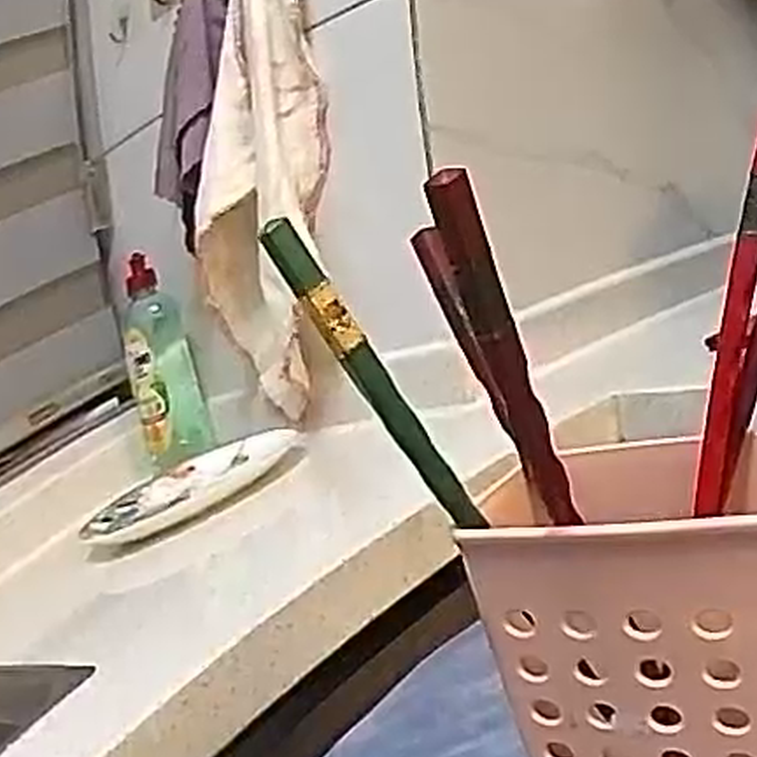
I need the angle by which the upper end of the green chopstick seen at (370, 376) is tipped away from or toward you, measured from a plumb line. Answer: Toward by 8 degrees.
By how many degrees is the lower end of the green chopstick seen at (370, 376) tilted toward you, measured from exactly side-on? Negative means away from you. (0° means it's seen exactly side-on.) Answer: -17
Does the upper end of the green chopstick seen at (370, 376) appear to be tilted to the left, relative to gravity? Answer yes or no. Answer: Yes.
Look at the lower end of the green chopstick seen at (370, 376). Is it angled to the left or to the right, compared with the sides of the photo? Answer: Right.
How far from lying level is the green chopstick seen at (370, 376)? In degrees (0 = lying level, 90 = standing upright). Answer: 70 degrees.
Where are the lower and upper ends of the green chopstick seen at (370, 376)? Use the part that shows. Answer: (478, 533) and (269, 220)
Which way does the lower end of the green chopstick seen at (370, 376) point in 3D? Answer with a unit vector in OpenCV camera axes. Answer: x=0.56, y=0.78, z=0.28
